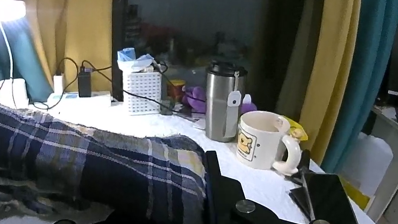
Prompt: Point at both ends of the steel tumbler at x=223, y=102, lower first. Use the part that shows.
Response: x=218, y=142 and x=226, y=62

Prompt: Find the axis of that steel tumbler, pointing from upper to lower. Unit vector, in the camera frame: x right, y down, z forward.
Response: [-0.06, 0.92, 0.38]

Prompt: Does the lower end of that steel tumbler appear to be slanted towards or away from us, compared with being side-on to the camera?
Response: away from us

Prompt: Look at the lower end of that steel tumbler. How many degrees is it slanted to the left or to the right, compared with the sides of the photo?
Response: to the left by 6°

